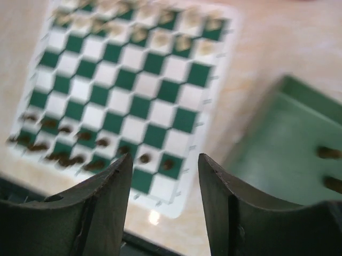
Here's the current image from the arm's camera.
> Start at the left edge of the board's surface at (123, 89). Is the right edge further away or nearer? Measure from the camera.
Nearer
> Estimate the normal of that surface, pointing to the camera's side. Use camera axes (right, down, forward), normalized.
[-0.17, -0.04, -0.99]
